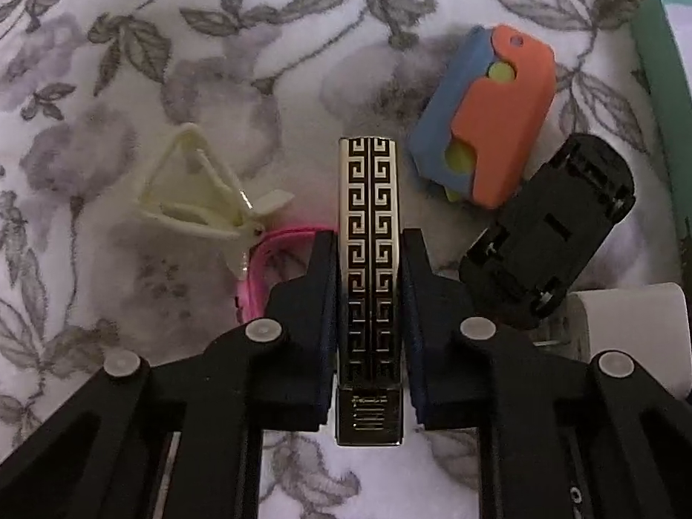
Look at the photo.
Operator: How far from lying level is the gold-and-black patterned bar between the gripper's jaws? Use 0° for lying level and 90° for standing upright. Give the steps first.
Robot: Ends: lower x=368, y=447; upper x=371, y=136
Axis, upper to lower (right, down, forward): (-0.02, 1.00, -0.03)
Up: (-0.08, -0.10, -0.99)
Result: 4 degrees
